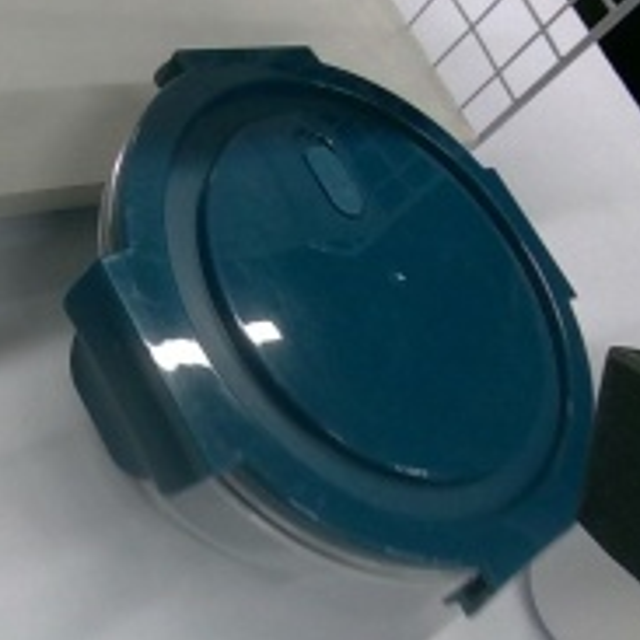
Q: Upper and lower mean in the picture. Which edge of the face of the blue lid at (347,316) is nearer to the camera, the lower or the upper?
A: Lower.
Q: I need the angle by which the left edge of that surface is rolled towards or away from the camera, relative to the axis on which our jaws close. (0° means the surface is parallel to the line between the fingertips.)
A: Towards by 28 degrees.
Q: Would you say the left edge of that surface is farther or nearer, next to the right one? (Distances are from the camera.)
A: Nearer.
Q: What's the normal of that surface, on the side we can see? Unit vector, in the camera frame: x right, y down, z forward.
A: x=0.56, y=-0.46, z=-0.69
